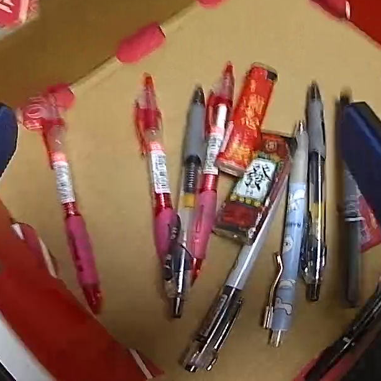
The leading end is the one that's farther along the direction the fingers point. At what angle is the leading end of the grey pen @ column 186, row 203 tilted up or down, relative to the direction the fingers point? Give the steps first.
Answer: Ends: upper column 200, row 86; lower column 171, row 317
Axis, lower to upper (right, down, forward): x=0.10, y=-0.94, z=0.34
Fingers: x=-0.04, y=-0.70, z=0.71
Result: up by 26 degrees
